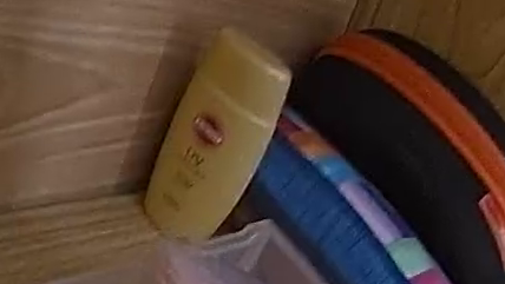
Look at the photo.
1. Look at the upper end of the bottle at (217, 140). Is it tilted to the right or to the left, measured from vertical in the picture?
Right.
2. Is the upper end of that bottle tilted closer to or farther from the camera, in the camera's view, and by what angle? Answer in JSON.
{"direction": "closer", "degrees": 21}
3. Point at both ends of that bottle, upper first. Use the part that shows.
(259, 42) and (170, 237)
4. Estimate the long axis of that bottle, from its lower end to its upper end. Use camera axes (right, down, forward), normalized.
[0.46, -0.82, -0.33]
